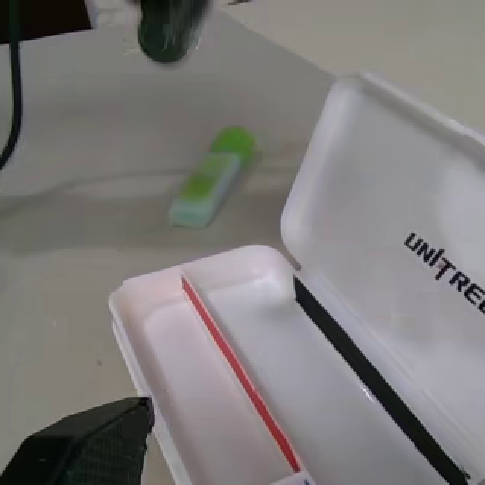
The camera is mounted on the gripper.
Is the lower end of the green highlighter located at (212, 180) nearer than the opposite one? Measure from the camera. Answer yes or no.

Yes

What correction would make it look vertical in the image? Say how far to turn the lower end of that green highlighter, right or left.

Turn it right by 34°

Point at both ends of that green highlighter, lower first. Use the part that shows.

(179, 230) and (246, 130)

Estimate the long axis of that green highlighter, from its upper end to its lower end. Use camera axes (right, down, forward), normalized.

x=-0.30, y=0.56, z=-0.77

